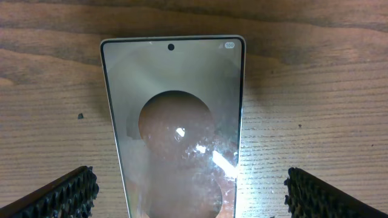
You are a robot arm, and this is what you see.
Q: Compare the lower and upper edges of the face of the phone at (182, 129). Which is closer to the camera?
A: the upper edge
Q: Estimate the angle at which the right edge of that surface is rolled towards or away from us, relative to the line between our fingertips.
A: 1 degree towards us
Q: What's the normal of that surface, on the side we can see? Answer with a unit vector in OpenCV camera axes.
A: (-0.02, 0.34, -0.94)
